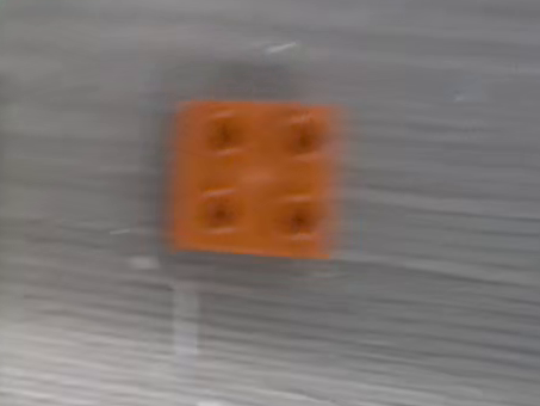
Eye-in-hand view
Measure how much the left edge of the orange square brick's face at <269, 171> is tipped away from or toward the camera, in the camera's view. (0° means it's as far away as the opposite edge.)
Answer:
Toward by 12 deg.
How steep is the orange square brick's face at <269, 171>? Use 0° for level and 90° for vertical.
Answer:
3 deg.
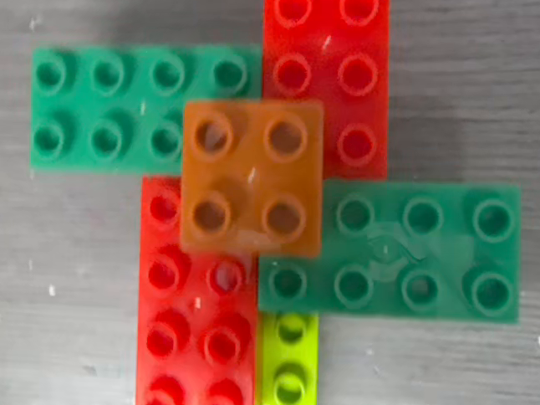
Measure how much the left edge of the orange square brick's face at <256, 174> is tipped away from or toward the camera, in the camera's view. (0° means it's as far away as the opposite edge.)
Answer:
Away by 6 deg.
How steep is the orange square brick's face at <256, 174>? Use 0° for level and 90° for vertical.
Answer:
2 deg.
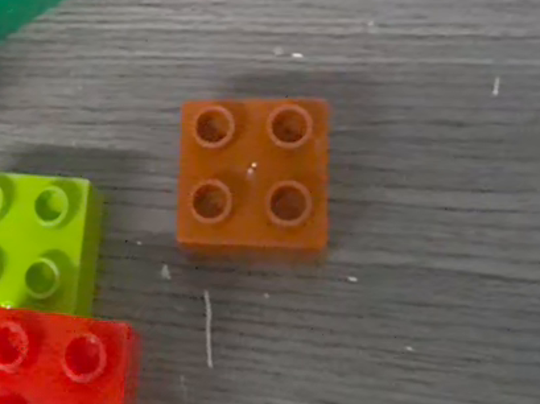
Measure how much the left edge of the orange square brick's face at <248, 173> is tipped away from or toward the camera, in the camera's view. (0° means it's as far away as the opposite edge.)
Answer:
Away by 5 deg.
